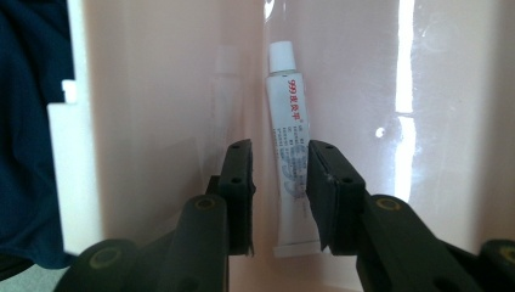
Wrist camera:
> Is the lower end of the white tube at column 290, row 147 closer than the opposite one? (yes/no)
No.
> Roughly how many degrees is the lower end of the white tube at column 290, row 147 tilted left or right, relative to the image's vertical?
Right by 5°.
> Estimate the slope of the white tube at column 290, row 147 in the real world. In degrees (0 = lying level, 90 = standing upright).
2°.
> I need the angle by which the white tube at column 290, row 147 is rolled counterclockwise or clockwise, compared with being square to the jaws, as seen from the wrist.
Counterclockwise by 6°.
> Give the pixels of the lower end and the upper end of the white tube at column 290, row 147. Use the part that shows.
column 299, row 255 and column 281, row 41
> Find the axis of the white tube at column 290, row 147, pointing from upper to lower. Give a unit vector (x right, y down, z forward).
[0.10, 0.98, 0.16]
